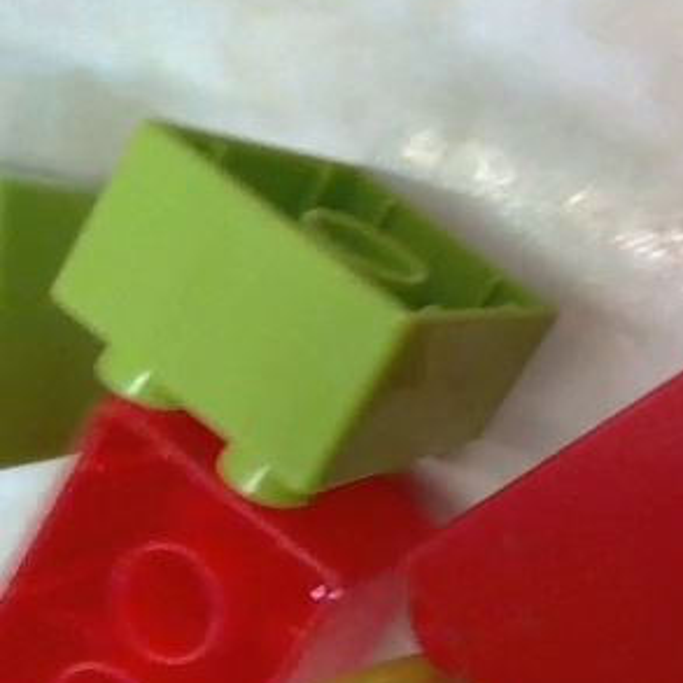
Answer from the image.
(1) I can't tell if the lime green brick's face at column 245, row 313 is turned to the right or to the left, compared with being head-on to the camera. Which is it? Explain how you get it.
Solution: Normal (right, down, forward): x=-0.56, y=0.05, z=-0.83
Result: Left.
